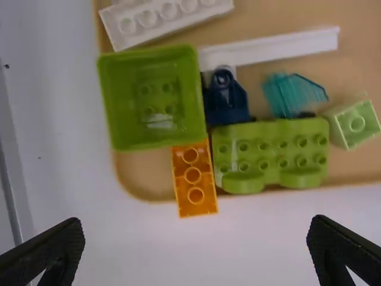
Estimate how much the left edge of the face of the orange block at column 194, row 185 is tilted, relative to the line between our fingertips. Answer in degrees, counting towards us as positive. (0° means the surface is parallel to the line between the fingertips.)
2
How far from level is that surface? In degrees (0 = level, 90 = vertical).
11 degrees
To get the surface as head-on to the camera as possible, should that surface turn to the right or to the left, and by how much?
turn it to the left by 2 degrees
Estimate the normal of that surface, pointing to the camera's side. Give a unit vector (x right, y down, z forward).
(0.01, -0.03, -1.00)
